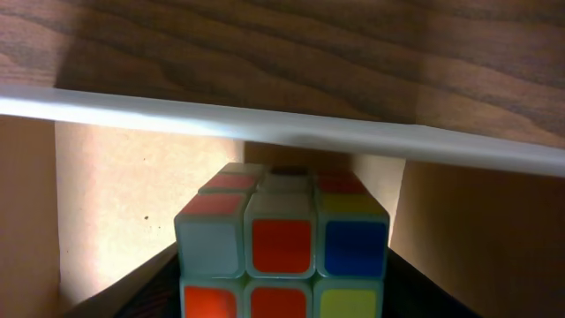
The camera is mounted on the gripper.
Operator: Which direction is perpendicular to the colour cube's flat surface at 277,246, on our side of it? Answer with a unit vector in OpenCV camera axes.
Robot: [-0.03, 0.15, -0.99]
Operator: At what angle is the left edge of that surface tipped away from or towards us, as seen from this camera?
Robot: 3° away from us
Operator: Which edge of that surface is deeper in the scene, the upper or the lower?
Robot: the lower edge
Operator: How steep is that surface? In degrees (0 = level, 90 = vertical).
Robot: 2°
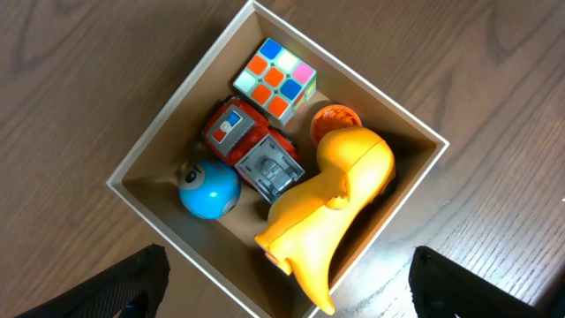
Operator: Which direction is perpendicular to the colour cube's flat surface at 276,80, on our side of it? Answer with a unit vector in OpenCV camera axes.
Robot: [-0.08, -0.06, -1.00]
